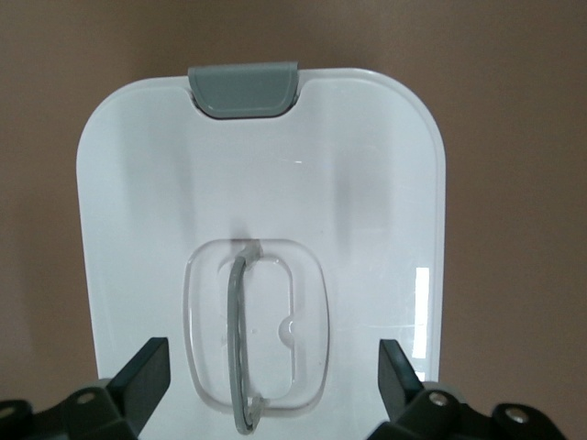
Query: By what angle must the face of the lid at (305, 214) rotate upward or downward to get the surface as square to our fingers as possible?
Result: turn it 6° up
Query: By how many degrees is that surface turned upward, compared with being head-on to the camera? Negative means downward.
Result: -10
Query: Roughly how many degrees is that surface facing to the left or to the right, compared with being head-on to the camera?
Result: 3° left
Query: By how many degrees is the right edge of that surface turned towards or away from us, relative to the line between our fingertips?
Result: 5° towards
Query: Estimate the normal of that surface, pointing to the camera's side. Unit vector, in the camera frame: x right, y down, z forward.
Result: [-0.09, 0.18, -0.98]
